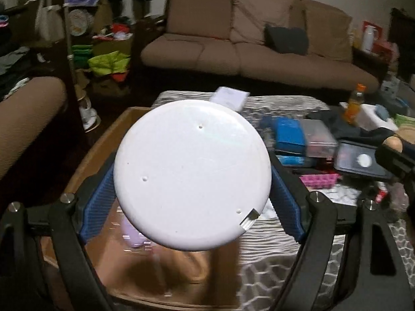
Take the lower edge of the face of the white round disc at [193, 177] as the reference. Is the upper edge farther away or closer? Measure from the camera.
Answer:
Farther away
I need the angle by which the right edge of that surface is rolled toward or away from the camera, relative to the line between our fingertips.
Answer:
Toward the camera by 1 deg
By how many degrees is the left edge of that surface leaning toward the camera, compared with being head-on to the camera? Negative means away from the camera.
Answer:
1
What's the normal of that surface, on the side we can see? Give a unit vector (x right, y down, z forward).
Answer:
x=0.07, y=-0.29, z=-0.95
